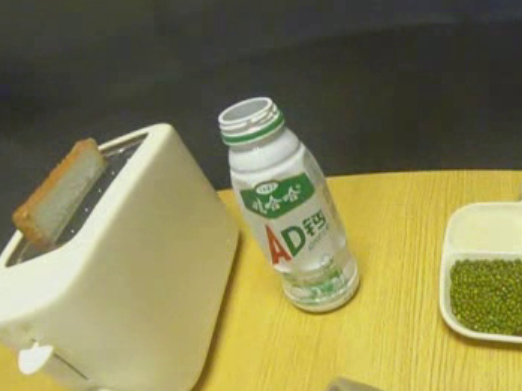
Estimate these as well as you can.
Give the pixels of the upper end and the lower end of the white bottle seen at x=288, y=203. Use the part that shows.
x=244, y=100 and x=335, y=308
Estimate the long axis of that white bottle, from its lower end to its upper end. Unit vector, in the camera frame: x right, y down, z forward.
x=-0.35, y=-0.83, z=-0.43
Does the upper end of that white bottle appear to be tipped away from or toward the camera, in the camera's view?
toward
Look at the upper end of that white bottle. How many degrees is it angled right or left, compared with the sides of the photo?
24 degrees left
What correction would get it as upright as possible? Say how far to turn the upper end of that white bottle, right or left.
turn it 1 degree right
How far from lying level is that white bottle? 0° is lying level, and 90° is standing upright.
84 degrees
